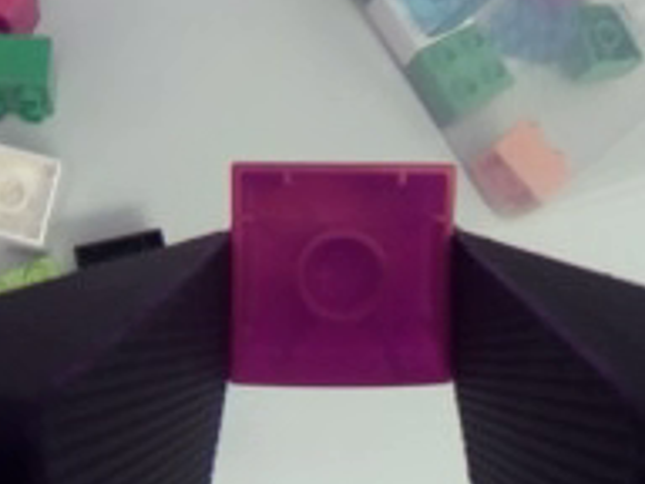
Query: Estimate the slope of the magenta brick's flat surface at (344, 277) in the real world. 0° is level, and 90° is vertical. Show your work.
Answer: Normal (right, down, forward): [-0.02, 0.16, -0.99]
Up: [0.24, -0.20, -0.95]
Result: 26 degrees
